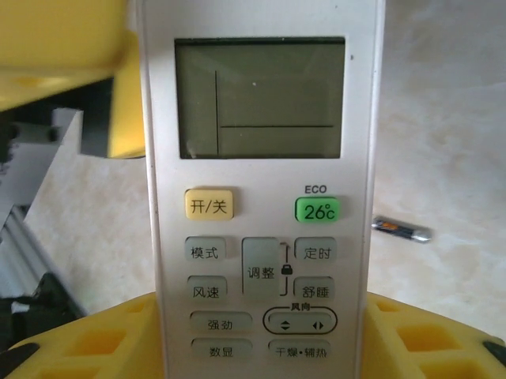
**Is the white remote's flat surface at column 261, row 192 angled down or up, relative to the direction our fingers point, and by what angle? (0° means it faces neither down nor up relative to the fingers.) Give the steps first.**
Normal (right, down, forward): [-0.04, 0.16, -0.99]
Fingers: [0.00, -0.43, 0.91]
Result: Up by 16°.

